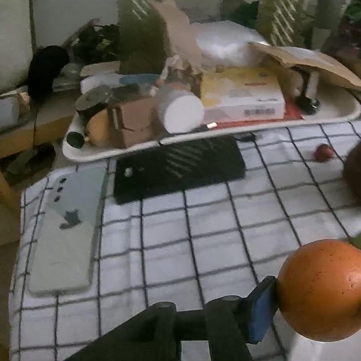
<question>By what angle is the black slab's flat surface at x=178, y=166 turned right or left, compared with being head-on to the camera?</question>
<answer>Left by 10°</answer>
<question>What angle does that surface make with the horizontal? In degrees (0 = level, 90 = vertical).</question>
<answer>6°</answer>
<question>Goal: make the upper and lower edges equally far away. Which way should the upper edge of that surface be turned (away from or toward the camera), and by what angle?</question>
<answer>Turn it toward the camera by 46°</answer>
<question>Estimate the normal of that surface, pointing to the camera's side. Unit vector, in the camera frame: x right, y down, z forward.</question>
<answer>(-0.12, -0.68, -0.72)</answer>
